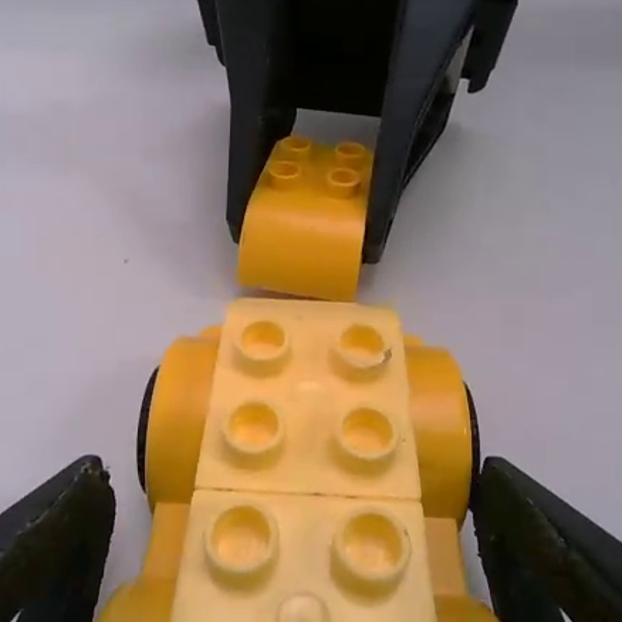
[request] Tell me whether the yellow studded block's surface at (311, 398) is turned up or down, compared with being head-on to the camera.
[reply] Up.
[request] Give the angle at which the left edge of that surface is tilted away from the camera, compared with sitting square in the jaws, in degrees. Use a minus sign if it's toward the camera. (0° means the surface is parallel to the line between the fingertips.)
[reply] -2
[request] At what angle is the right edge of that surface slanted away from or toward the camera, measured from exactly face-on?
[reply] 4° away from the camera.
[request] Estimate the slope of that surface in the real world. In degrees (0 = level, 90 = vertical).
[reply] 1°.
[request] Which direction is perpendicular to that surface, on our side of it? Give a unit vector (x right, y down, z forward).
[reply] [0.06, -0.67, -0.74]
